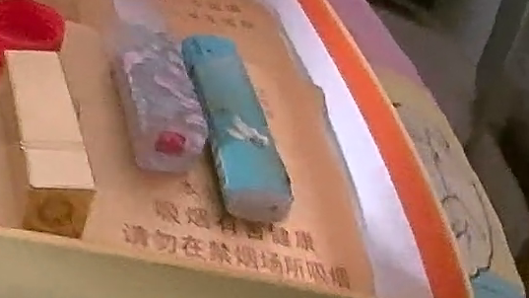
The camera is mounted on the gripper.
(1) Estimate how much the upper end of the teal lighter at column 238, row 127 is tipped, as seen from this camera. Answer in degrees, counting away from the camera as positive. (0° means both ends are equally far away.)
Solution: 47
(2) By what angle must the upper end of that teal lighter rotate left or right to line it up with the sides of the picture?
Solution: Turn it 17 degrees right
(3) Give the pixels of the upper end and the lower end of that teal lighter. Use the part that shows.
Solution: column 203, row 31 and column 264, row 225
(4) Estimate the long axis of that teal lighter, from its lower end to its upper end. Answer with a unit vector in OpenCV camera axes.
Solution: (-0.23, -0.70, 0.68)
